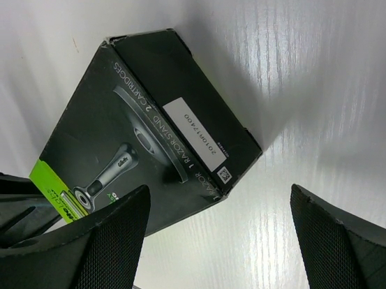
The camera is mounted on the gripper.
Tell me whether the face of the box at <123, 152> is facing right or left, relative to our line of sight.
left
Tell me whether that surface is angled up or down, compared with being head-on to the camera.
down
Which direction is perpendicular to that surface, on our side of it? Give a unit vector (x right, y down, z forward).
x=-0.56, y=0.40, z=-0.72
